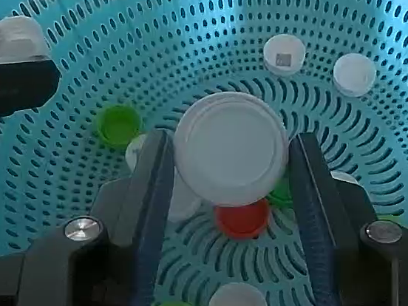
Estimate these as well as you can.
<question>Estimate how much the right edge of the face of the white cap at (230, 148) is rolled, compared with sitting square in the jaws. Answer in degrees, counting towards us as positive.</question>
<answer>5</answer>
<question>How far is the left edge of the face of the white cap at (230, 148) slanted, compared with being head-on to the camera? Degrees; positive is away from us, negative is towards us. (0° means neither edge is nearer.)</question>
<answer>4</answer>
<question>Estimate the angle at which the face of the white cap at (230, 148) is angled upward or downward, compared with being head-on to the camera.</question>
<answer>up by 5°</answer>
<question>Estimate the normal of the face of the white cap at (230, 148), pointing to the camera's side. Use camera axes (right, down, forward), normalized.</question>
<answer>[-0.13, -0.08, -0.99]</answer>
